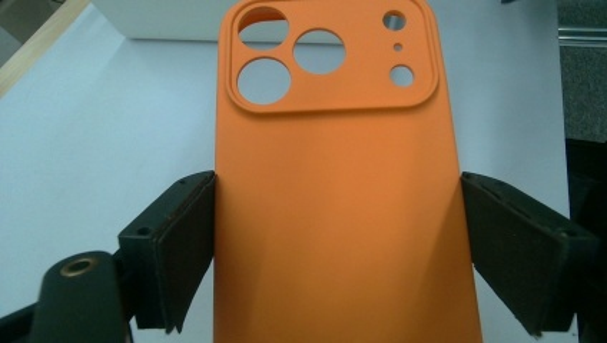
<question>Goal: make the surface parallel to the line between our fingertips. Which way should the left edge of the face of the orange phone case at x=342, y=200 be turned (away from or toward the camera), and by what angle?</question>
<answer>turn it 1 deg toward the camera</answer>
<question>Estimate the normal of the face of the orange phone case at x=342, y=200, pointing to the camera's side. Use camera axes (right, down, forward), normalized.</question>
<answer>[-0.01, -0.19, -0.98]</answer>
